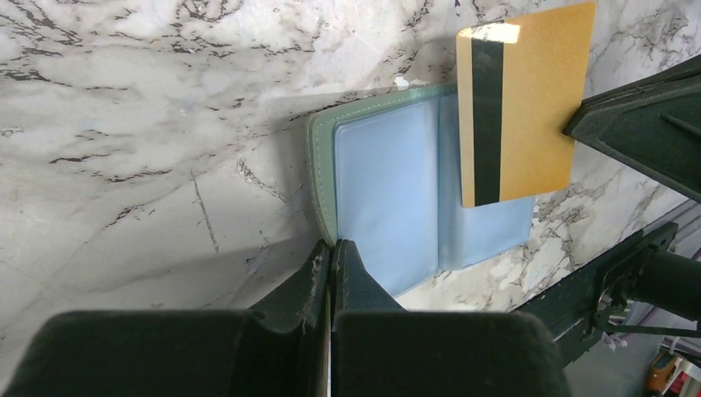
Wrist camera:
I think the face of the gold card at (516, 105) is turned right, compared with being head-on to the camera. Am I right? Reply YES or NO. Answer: YES
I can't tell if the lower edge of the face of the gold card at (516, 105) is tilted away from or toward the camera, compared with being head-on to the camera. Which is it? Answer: Away from the camera
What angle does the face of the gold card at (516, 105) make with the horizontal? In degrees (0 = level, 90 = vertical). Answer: 30°
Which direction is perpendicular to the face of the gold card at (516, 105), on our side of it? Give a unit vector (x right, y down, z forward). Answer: (0.09, 0.52, -0.85)
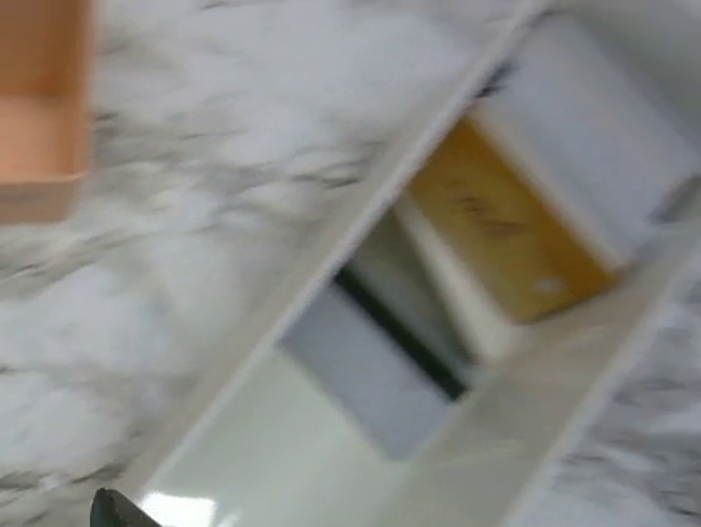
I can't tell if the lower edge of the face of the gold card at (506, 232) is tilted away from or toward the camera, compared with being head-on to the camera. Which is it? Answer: Away from the camera
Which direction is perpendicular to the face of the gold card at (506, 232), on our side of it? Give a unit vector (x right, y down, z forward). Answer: (-0.60, 0.49, -0.64)
